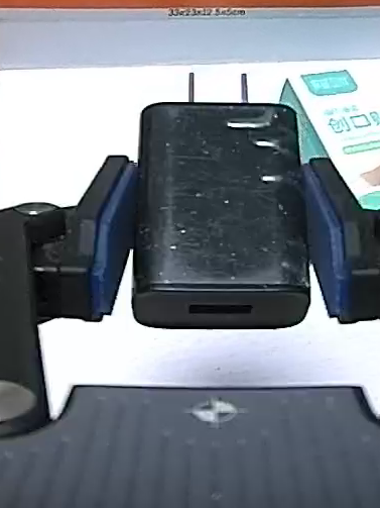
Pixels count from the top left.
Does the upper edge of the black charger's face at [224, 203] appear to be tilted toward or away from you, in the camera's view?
away from me
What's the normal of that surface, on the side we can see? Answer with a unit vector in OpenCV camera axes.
(-0.02, -0.47, -0.88)
